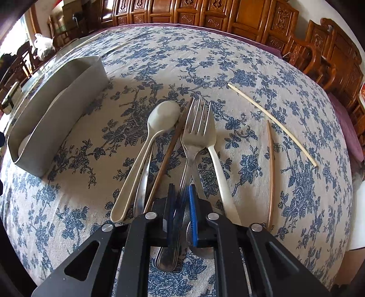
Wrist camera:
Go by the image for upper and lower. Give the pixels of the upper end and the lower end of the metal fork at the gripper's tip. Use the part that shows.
[200, 100] and [167, 271]
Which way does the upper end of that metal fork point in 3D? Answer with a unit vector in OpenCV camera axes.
x=0.19, y=-0.89, z=0.42
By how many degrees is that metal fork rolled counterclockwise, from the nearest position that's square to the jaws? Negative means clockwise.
-14
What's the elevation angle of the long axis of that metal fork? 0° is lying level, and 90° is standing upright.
2°.
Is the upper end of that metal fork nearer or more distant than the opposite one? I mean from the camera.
More distant.
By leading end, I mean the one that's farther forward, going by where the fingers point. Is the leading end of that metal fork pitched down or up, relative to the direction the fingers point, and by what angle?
52° up.
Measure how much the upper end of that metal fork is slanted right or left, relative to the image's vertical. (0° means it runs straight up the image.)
11° right.
